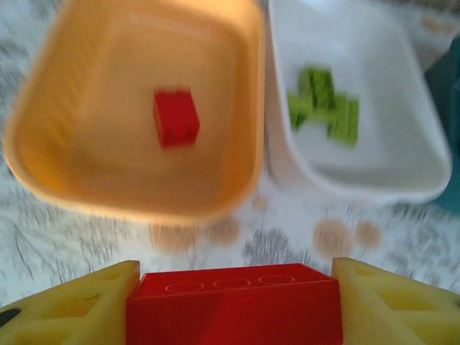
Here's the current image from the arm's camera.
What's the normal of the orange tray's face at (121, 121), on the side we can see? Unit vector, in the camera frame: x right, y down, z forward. [0.22, -0.37, -0.90]
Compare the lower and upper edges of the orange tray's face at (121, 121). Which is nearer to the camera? Lower
